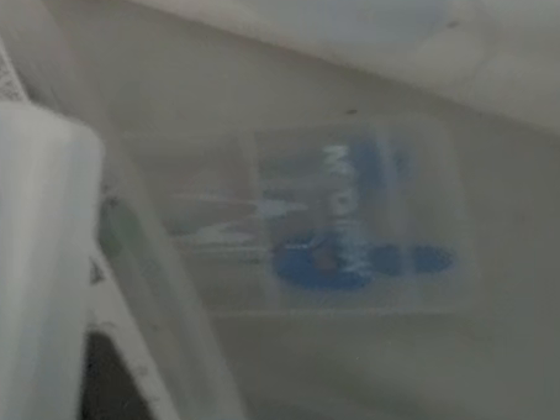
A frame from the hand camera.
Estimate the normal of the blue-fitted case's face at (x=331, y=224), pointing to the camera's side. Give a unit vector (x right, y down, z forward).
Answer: [0.11, 0.05, -0.99]
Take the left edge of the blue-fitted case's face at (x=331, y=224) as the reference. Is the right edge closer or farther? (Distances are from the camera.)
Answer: farther
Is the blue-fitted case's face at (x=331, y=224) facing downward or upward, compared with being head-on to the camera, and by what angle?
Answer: 3° down
